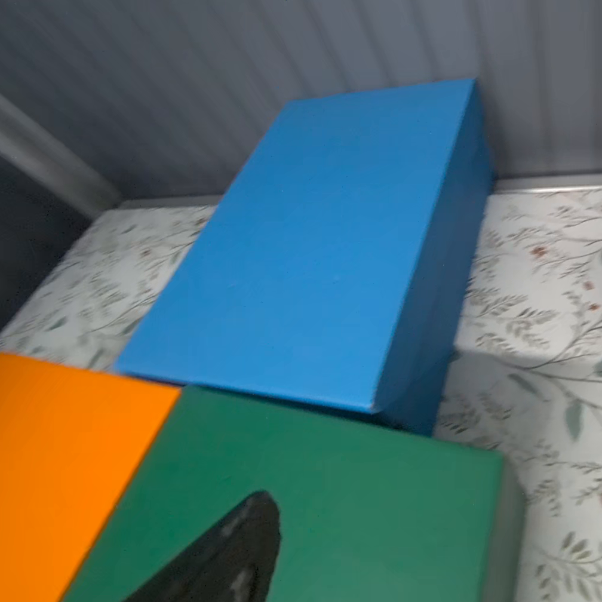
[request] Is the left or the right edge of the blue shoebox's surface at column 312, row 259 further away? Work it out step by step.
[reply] Normal (right, down, forward): (-0.54, -0.53, -0.65)
Result: The left edge
